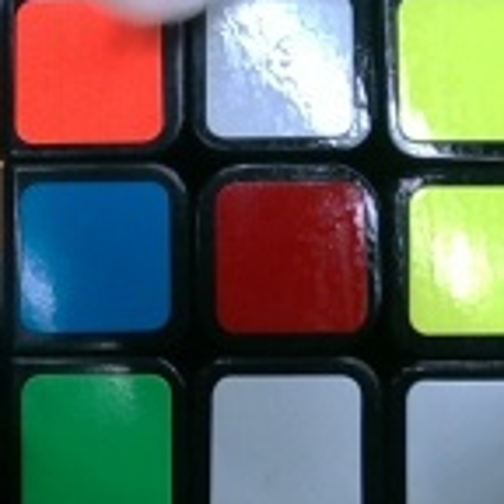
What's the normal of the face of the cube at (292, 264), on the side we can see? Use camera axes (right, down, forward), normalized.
[0.10, 0.04, -0.99]

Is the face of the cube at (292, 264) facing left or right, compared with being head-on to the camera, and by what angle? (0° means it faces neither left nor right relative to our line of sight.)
Right by 8°

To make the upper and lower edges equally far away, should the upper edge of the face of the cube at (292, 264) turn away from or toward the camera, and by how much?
Turn it away from the camera by 4°

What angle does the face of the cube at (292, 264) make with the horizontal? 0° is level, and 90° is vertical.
53°

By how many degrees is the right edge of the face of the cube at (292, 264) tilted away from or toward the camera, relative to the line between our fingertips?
Away from the camera by 1°

